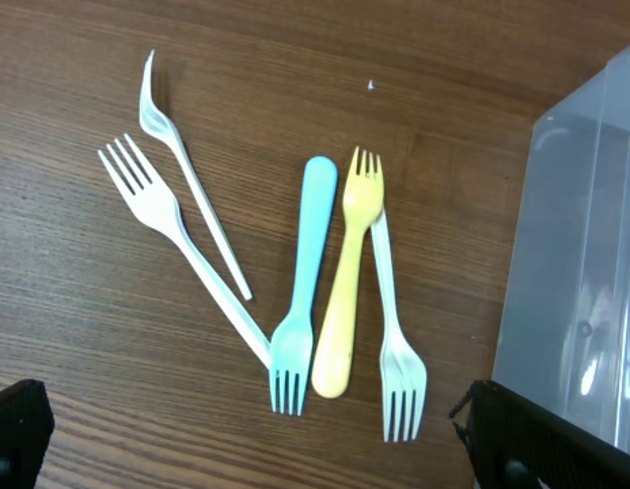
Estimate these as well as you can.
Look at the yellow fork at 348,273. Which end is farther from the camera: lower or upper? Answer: Upper
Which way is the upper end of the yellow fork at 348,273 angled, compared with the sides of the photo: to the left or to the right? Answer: Right
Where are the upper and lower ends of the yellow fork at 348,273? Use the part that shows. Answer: 372,150 and 324,397
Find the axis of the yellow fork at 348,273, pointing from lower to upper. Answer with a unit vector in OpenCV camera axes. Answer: x=0.20, y=-0.95, z=0.24
